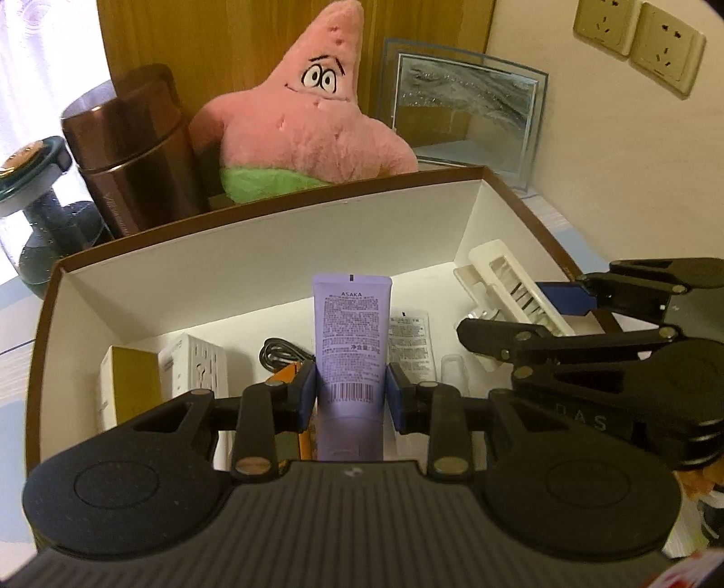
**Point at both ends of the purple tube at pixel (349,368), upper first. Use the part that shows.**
(351,274) and (348,462)

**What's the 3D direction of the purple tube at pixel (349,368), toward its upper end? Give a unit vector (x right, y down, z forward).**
x=0.00, y=-0.88, z=0.48

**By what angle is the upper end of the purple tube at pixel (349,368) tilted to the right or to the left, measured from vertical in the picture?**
right by 1°

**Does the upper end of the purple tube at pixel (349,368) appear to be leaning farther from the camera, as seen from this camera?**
yes

